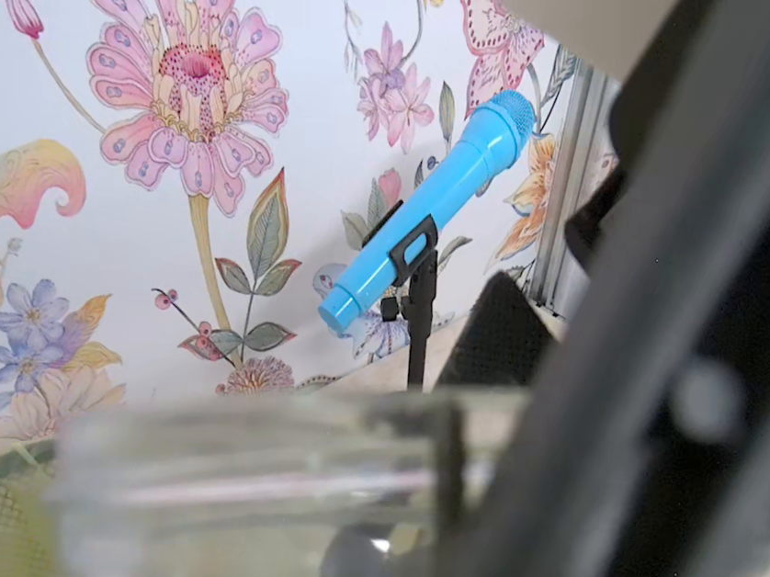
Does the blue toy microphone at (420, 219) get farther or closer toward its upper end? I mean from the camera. Farther
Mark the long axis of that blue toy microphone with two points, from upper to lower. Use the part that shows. (526, 99) and (327, 324)
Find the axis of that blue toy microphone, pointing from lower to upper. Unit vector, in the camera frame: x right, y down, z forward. (0.65, -0.65, 0.39)
